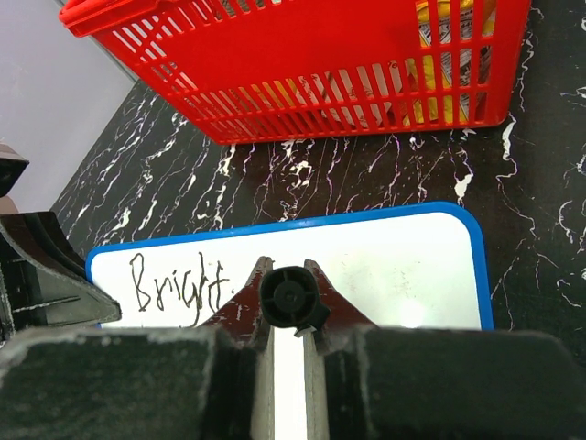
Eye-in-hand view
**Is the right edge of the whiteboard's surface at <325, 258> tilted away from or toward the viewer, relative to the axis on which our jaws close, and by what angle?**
Toward by 24°

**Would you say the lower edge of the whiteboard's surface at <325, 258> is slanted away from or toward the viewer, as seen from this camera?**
Away

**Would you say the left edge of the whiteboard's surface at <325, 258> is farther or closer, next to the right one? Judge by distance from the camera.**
Farther

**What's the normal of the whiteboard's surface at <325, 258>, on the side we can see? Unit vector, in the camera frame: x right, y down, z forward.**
x=-0.42, y=0.09, z=-0.90

